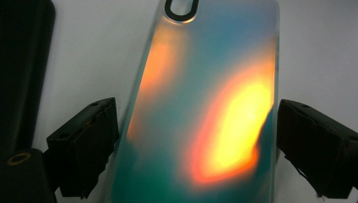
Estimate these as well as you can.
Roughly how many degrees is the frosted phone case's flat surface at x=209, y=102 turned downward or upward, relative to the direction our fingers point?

39° upward.

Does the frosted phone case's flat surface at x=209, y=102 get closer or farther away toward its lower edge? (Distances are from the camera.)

Closer.

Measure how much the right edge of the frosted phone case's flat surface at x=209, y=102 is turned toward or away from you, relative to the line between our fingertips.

0°.

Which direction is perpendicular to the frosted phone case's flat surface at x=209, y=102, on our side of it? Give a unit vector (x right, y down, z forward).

x=0.00, y=-0.36, z=-0.93

